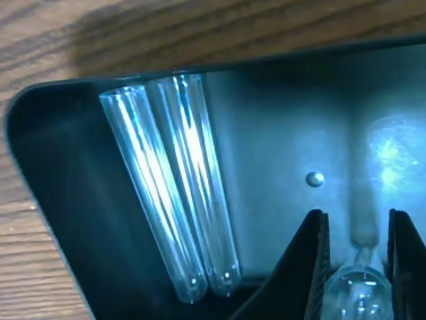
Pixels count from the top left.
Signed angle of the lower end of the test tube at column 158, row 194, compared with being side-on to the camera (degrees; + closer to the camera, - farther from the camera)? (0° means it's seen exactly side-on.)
-23
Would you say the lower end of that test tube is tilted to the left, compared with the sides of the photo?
No.
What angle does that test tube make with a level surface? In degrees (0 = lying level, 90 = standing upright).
1°.
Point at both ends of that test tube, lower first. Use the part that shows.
column 197, row 301 and column 119, row 88
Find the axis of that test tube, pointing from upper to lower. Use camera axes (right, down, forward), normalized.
(0.27, 0.90, 0.34)
